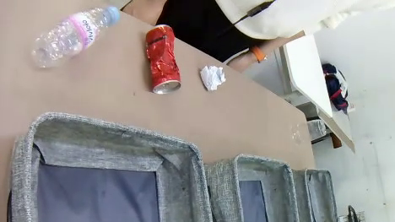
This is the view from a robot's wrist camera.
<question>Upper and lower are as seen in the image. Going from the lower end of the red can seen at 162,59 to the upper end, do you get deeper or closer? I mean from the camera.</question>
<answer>Deeper</answer>
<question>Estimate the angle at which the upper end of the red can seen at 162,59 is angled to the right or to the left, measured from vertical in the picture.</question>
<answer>8° left</answer>
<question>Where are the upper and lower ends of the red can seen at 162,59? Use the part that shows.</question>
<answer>158,25 and 167,92</answer>
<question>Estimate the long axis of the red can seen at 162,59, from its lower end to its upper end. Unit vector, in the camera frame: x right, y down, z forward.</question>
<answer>x=-0.19, y=-0.95, z=0.23</answer>
